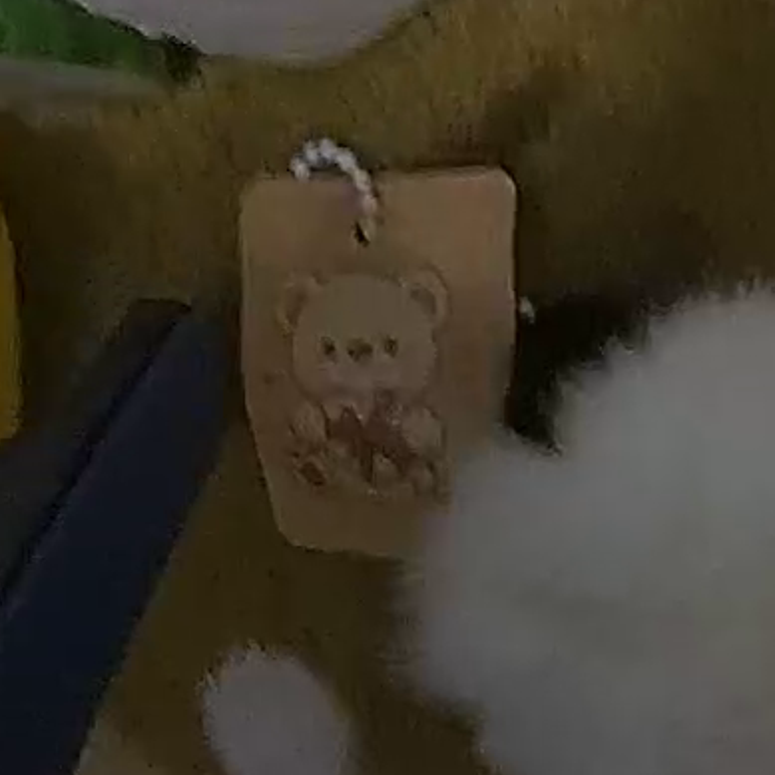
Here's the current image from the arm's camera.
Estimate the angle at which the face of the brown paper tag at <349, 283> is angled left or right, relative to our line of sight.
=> Left by 31°
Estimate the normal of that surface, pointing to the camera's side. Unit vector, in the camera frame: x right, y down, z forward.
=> x=-0.49, y=0.13, z=-0.86
